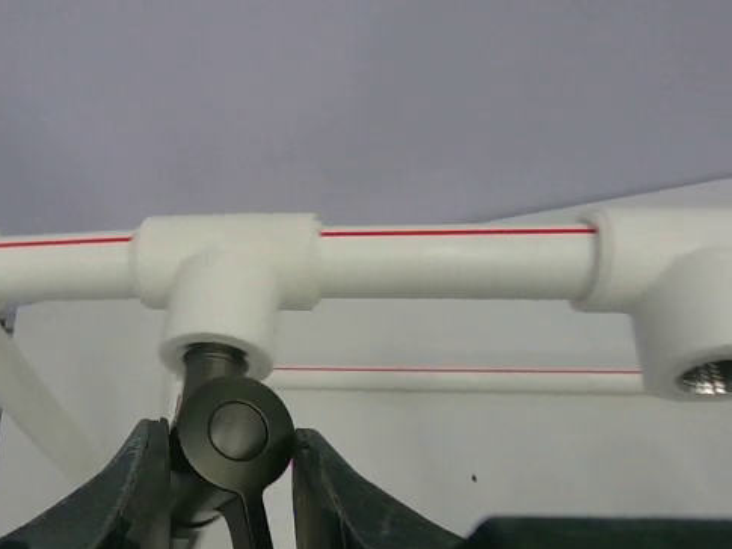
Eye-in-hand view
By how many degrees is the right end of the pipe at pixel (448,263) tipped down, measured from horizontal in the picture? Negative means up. 0
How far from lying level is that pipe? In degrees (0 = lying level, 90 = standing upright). 2°
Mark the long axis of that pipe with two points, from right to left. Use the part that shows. (595,263) and (319,264)
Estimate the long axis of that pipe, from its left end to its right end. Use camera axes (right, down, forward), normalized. (1.00, 0.01, 0.04)
